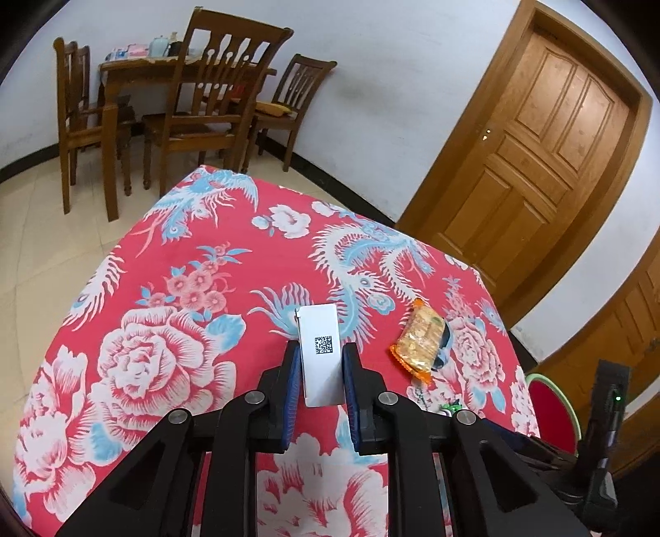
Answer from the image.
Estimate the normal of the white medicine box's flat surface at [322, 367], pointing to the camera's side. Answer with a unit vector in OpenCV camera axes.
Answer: (-0.02, -0.11, -0.99)
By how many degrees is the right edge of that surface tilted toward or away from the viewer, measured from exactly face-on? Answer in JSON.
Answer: {"direction": "toward", "degrees": 3}
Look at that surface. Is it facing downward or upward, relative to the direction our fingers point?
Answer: Up
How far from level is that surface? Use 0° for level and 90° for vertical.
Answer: 47 degrees
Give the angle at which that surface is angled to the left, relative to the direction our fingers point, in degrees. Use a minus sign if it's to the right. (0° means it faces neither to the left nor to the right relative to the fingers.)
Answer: 3
